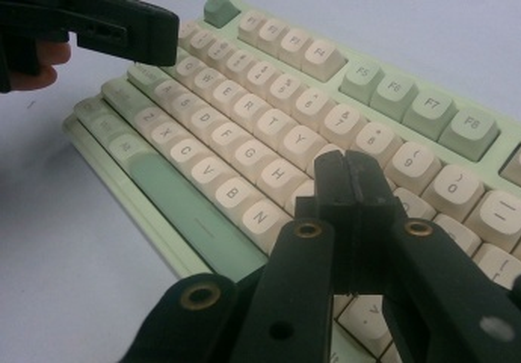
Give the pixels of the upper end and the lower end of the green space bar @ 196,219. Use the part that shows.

136,157 and 252,276

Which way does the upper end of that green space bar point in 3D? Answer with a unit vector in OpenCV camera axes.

x=-0.63, y=-0.51, z=0.58

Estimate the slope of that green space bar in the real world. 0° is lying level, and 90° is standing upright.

1 degree

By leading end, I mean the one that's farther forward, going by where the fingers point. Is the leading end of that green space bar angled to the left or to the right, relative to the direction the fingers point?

to the left

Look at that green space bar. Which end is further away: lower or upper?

the upper end

